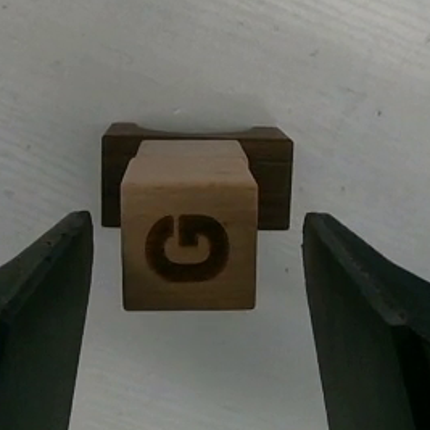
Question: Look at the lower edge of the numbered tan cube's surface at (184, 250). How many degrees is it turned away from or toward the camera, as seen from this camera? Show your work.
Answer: Normal (right, down, forward): x=0.08, y=0.17, z=-0.98
Result: Away by 13°.

